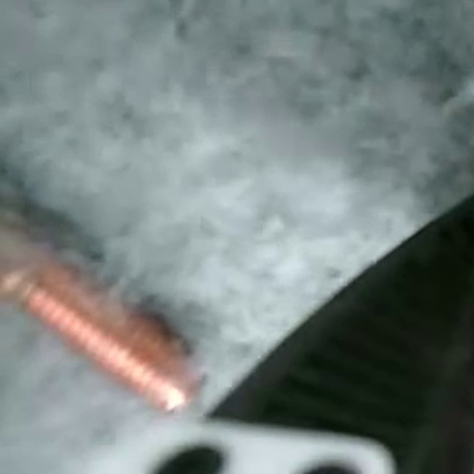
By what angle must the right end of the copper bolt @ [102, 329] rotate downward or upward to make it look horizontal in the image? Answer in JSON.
{"turn": "up", "degrees": 34}
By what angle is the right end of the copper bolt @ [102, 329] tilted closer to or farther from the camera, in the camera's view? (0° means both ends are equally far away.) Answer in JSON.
{"direction": "farther", "degrees": 8}
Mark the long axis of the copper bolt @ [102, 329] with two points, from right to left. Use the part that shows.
[196, 392] and [5, 262]
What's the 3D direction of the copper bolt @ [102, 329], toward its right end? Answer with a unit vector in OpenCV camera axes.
(0.76, 0.62, 0.18)
